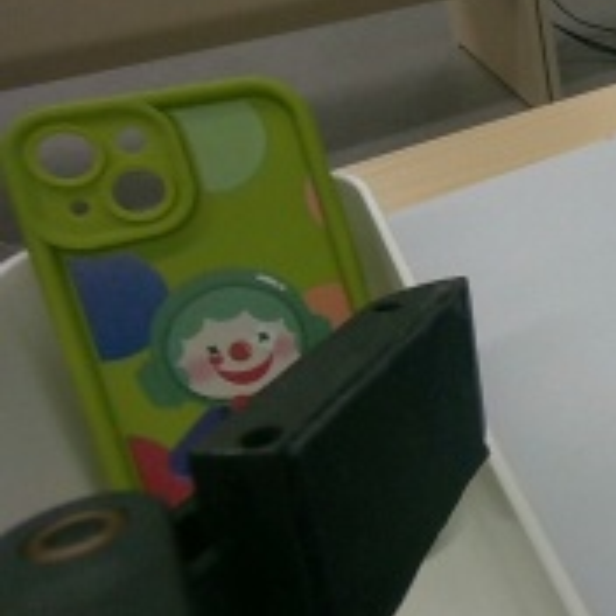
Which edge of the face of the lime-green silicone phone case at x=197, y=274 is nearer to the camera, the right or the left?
right
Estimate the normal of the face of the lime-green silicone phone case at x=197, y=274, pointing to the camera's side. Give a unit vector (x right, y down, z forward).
(-0.12, 0.02, -0.99)
